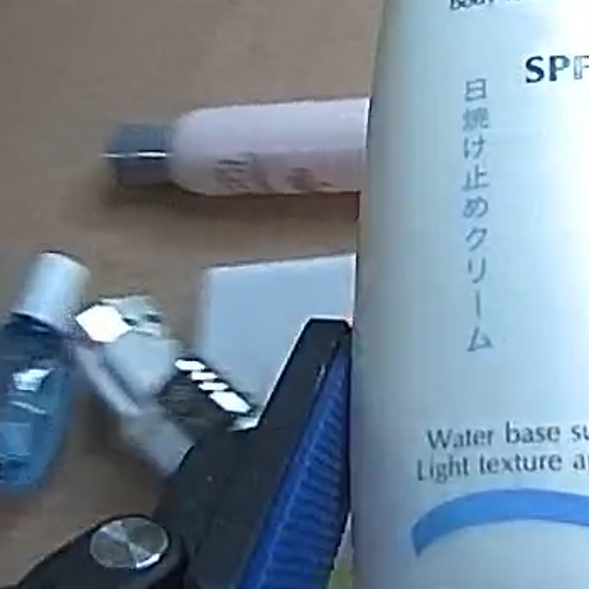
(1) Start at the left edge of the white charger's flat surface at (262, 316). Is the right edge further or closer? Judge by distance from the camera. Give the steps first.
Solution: Normal (right, down, forward): x=-0.37, y=-0.43, z=-0.82
Result: closer
